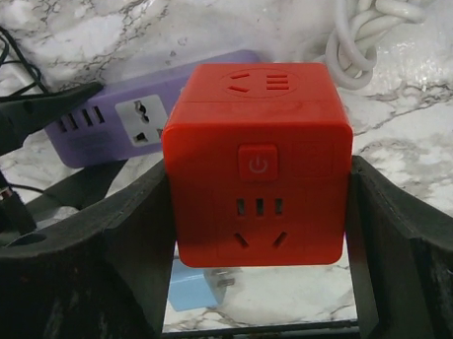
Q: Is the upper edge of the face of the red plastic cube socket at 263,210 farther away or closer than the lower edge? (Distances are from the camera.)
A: Closer.
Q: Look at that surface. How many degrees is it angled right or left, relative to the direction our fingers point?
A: 3 deg right.
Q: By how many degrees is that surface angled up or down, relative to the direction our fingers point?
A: 27 deg up.
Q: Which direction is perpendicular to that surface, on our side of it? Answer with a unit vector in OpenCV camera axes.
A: x=-0.08, y=0.52, z=-0.85
